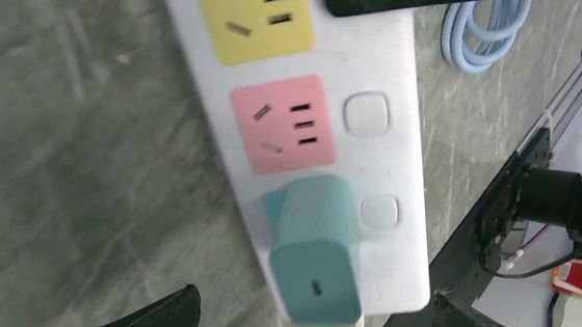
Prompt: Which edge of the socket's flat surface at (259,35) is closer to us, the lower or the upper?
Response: The upper edge.

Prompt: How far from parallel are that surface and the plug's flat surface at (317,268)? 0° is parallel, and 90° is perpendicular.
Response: 3 deg.

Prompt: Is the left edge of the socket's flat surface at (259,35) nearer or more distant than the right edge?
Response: More distant.

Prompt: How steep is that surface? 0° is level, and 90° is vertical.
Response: 53 deg.

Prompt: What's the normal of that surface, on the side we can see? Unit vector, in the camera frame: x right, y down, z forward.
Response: x=-0.15, y=0.42, z=-0.89

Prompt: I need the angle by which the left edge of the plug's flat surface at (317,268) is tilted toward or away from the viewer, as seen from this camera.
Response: Away from the viewer by 7 deg.

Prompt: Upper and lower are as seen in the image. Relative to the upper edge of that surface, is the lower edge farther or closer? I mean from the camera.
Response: Farther.

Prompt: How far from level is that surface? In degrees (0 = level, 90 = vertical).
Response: 52 deg.

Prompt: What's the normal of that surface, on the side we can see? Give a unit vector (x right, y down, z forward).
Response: x=-0.15, y=0.38, z=-0.91

